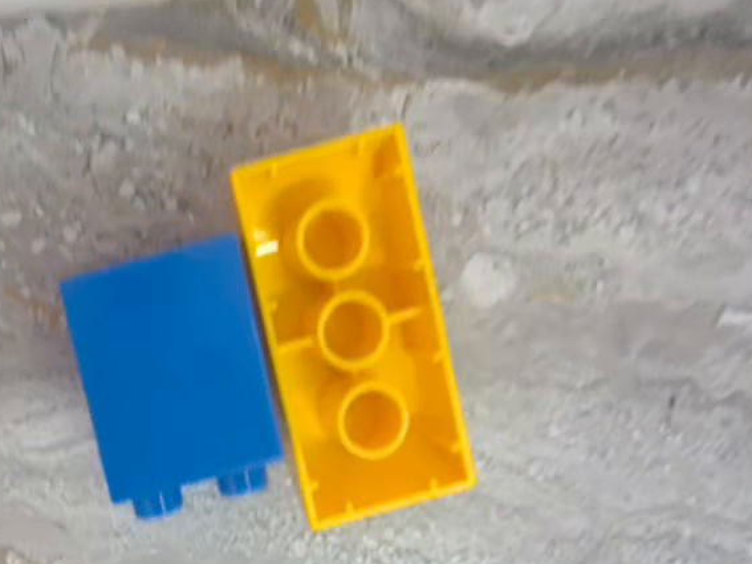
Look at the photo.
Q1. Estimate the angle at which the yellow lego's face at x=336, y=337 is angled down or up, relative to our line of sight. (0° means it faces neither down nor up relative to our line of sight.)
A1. 0 degrees.

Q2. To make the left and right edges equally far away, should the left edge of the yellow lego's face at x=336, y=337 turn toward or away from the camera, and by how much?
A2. Turn it away from the camera by 15 degrees.

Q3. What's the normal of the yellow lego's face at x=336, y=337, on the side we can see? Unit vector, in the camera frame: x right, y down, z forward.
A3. [0.29, -0.05, -0.95]

